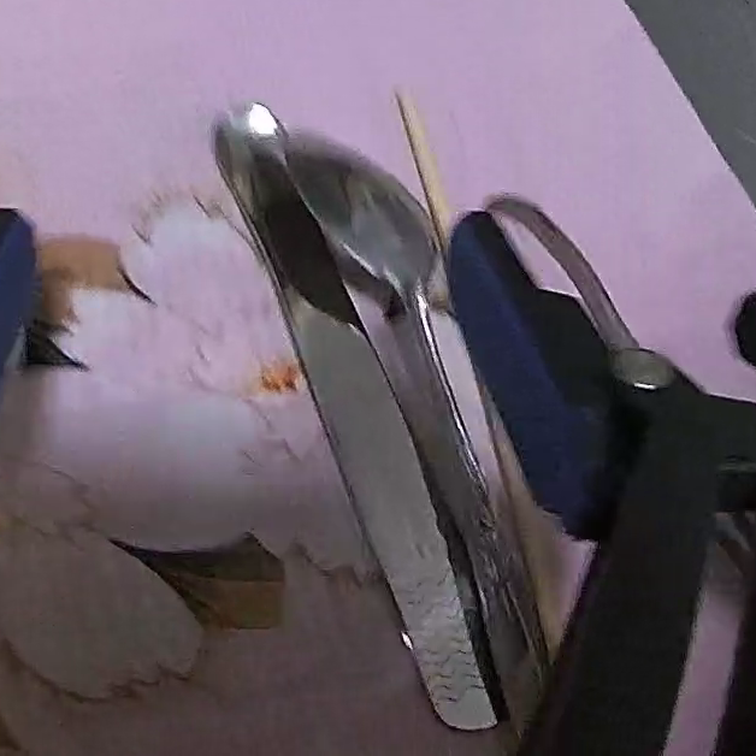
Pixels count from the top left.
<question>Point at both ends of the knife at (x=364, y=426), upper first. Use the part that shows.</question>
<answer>(x=242, y=109) and (x=486, y=729)</answer>
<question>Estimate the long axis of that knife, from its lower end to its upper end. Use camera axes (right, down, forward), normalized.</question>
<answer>x=-0.37, y=-0.90, z=0.21</answer>
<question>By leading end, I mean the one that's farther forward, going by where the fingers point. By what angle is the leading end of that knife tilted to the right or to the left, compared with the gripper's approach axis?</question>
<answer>To the left by 19 degrees</answer>
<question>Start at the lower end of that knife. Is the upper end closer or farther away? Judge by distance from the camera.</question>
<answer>Farther away</answer>
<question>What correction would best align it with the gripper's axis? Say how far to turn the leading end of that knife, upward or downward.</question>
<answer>Turn it downward by 31 degrees</answer>
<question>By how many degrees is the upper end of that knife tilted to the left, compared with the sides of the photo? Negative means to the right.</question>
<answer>22</answer>
